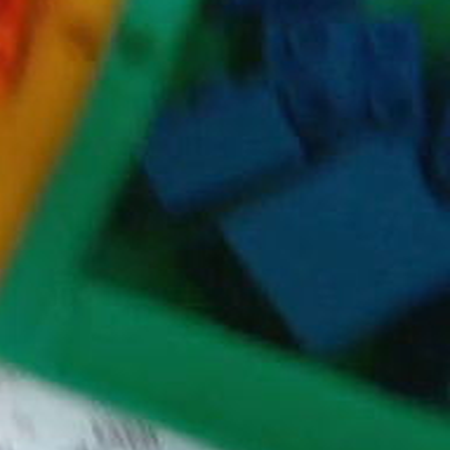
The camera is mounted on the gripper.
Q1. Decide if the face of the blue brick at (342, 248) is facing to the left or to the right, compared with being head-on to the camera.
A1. right

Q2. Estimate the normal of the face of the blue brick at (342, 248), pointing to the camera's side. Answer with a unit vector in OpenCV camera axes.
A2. x=0.31, y=-0.17, z=-0.94

